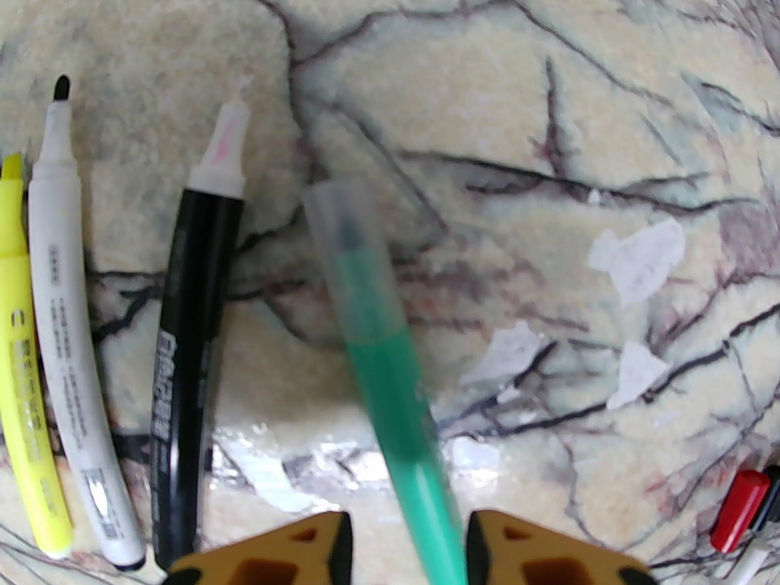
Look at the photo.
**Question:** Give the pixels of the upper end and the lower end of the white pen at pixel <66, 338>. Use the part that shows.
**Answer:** <60, 99> and <134, 568>

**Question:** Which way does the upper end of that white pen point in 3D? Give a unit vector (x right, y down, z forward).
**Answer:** x=-0.02, y=-0.99, z=-0.16

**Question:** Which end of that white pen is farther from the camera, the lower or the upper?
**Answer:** the lower end

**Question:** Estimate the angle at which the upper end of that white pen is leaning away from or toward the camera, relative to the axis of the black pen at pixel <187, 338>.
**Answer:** away from the camera by 8°

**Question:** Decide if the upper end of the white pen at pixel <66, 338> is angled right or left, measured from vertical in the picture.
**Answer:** left

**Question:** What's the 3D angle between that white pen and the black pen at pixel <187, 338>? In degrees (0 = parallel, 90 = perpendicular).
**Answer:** 15°

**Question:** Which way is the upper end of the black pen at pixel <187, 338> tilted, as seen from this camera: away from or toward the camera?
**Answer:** toward the camera

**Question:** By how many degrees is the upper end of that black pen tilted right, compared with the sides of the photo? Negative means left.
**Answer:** 7

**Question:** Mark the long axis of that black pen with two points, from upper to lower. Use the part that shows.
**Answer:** <237, 103> and <179, 573>

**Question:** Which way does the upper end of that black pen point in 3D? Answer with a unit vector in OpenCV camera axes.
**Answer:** x=0.24, y=-0.96, z=-0.13

